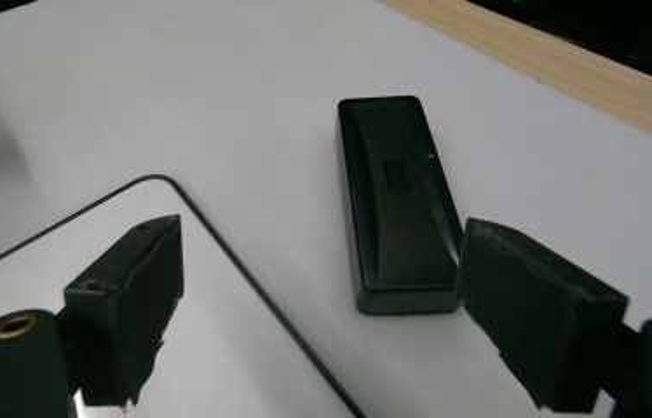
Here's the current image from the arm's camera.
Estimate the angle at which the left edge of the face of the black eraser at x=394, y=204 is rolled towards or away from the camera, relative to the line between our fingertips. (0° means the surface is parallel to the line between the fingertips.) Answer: Away by 5°
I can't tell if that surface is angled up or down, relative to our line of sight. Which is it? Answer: Up
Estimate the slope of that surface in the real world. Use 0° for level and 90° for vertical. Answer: 2°
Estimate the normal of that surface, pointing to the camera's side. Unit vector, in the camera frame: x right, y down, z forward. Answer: (0.01, -0.56, -0.83)
